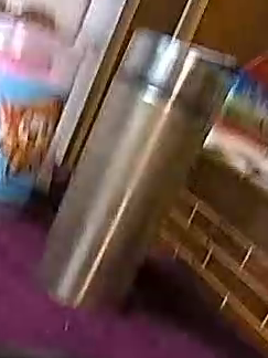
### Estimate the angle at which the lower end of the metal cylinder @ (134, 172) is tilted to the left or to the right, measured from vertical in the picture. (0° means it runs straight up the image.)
26 degrees left

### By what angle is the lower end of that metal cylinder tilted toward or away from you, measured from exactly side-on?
8 degrees away

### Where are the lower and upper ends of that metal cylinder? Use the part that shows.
(69, 306) and (196, 41)

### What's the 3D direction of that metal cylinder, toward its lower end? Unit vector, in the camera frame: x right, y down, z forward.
(-0.44, 0.89, 0.14)

